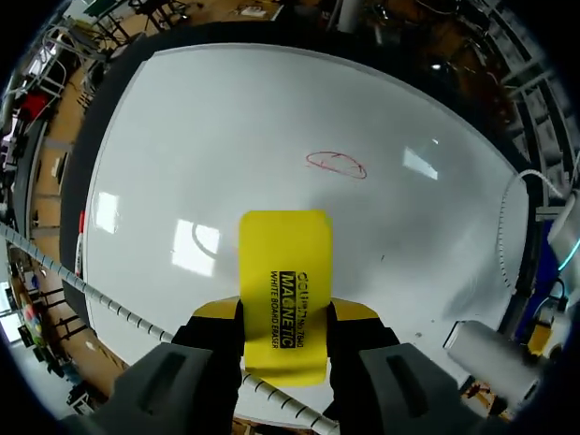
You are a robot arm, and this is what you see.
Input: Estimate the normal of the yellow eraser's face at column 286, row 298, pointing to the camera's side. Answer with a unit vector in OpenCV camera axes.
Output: (0.04, -0.15, -0.99)
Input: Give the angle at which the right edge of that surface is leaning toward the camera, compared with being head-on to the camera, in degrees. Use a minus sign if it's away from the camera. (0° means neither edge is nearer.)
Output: -1
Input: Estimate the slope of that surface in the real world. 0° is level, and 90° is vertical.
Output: 9°
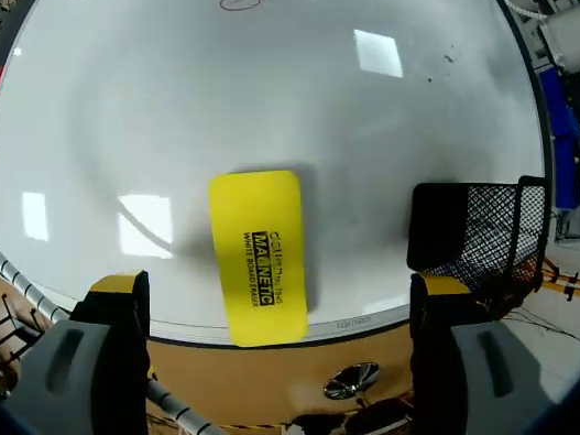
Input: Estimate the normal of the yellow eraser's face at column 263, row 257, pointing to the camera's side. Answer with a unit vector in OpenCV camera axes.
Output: (0.15, 0.15, -0.98)
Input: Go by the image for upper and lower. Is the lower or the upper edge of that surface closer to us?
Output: The upper edge
